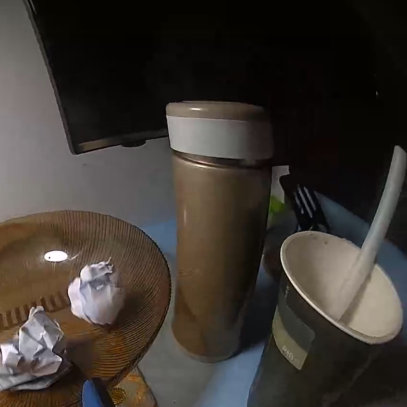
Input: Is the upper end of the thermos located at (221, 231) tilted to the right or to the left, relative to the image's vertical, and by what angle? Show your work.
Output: Ends: upper (218, 101); lower (199, 360)
Result: 4° right
